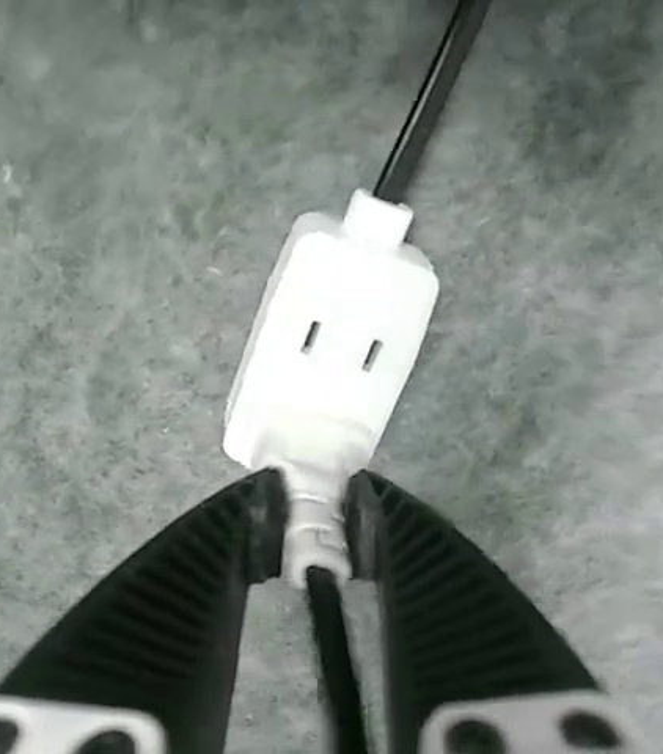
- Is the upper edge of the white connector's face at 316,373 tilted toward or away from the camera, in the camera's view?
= Toward
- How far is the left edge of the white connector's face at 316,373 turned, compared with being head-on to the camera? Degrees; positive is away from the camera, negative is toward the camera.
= -1
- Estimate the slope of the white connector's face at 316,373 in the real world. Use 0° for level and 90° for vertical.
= 2 deg
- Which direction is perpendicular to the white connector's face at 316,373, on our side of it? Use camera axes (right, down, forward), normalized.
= [0.04, 0.43, -0.90]
